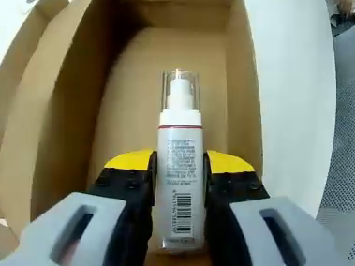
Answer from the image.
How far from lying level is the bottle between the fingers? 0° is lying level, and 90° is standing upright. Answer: 5 deg.
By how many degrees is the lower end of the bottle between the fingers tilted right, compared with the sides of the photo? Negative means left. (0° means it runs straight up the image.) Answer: 0
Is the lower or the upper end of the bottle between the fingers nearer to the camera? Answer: Lower.
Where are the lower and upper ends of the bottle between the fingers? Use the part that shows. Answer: column 181, row 251 and column 180, row 70
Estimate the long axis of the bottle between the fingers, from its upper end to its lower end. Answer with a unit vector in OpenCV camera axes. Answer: (0.00, 0.96, -0.29)
